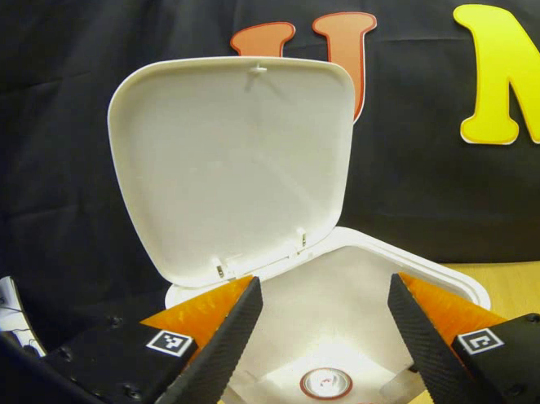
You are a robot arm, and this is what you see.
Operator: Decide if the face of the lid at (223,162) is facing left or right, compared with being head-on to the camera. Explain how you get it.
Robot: Normal (right, down, forward): x=0.54, y=0.39, z=-0.75
Result: right
